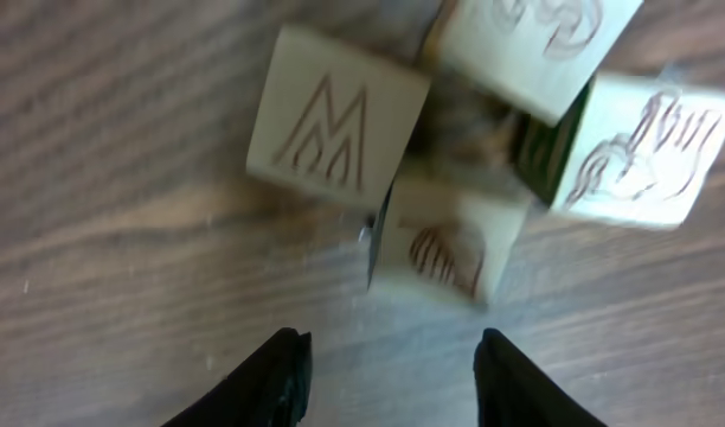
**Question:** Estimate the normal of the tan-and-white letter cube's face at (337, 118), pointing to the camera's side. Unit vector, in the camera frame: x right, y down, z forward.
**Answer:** (-0.05, 0.39, -0.92)

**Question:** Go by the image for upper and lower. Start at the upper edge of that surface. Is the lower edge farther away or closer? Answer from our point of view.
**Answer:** farther away

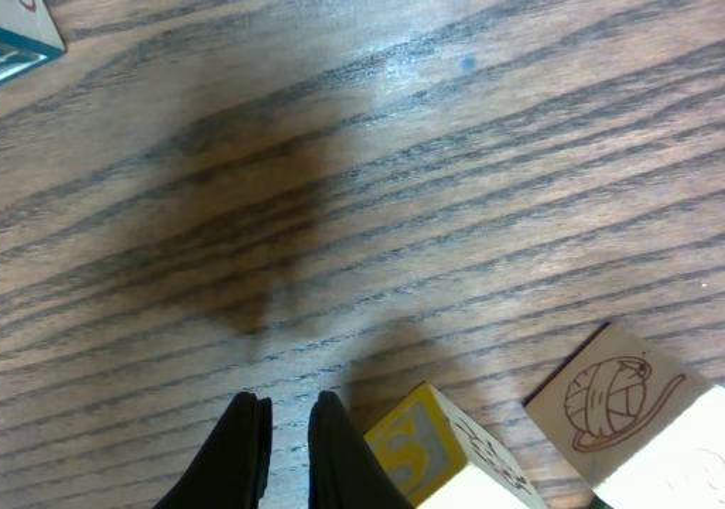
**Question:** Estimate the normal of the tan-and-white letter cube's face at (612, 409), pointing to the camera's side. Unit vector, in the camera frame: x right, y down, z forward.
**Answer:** (-0.77, -0.58, -0.28)

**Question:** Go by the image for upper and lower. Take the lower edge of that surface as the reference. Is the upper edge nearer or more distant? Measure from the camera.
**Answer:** more distant

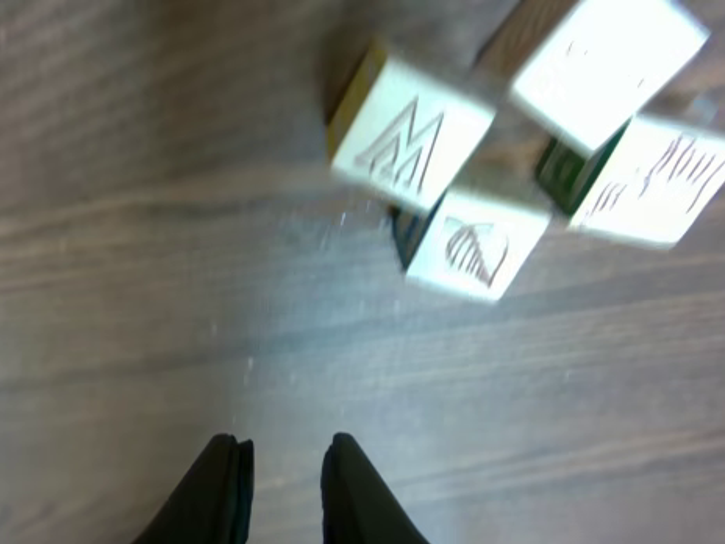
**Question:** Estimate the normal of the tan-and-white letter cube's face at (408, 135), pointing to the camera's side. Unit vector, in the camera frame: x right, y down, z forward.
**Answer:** (0.07, 0.56, -0.82)

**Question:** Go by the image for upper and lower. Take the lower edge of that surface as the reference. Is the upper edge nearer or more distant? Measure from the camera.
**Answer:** nearer

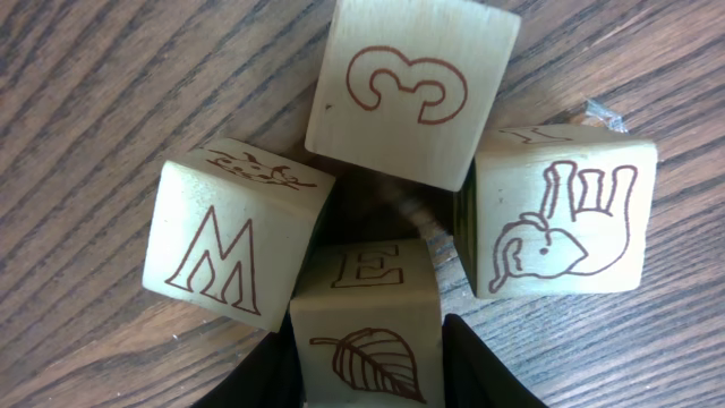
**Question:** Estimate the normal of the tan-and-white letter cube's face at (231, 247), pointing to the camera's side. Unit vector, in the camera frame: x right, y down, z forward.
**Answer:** (-0.08, 0.29, -0.95)

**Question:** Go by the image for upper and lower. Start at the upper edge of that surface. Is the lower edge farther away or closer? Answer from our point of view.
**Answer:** farther away

